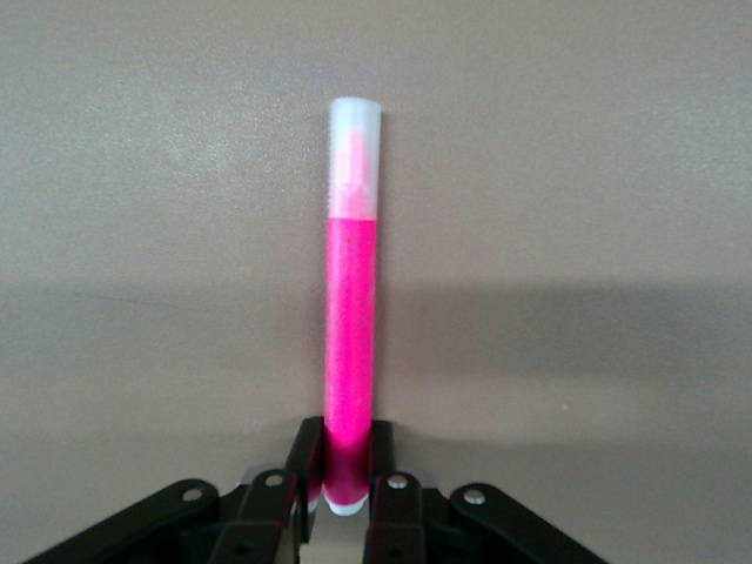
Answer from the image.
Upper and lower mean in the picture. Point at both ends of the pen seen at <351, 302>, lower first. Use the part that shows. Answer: <348, 515> and <353, 97>
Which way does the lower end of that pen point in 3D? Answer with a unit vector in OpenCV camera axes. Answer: x=-0.02, y=1.00, z=0.08
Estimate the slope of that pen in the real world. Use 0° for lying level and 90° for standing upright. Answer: 1°
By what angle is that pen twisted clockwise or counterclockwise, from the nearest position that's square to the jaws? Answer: Clockwise by 2°
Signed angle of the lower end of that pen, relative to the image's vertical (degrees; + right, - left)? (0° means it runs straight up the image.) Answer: -1
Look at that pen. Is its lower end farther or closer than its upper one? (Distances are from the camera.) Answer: Farther
